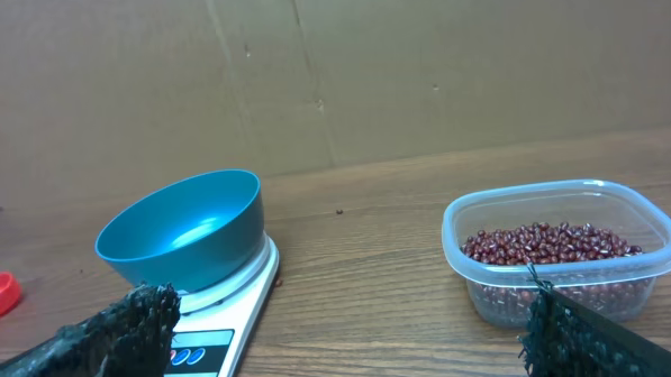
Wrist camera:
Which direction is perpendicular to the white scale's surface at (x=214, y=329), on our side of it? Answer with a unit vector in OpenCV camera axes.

[-0.23, -0.82, -0.53]

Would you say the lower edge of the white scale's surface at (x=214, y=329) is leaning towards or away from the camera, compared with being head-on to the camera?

Towards.

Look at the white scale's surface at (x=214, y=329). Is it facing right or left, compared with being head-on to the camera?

Left.

